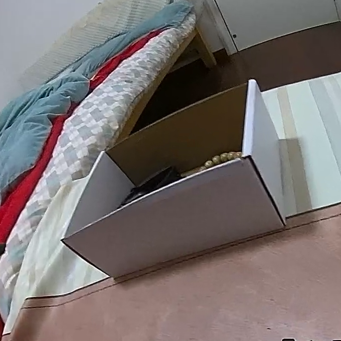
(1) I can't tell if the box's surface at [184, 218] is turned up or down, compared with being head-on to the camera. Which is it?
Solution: down
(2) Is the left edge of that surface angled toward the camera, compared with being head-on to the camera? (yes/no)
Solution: no
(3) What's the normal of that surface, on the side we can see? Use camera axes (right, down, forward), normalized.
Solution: [-0.18, 0.63, -0.76]
